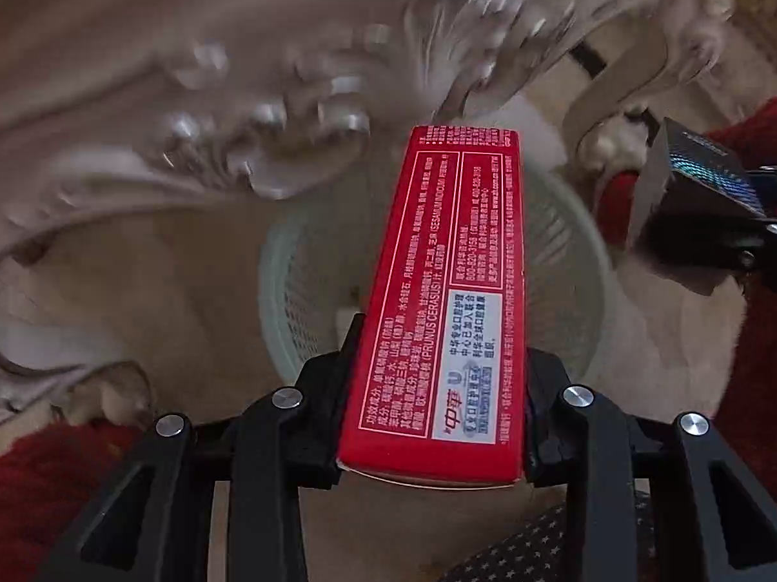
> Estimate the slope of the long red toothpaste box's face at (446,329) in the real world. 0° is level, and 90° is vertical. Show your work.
Normal (right, down, forward): x=-0.14, y=-0.50, z=-0.85
Up: x=0.06, y=-0.27, z=-0.96
Result: 19°
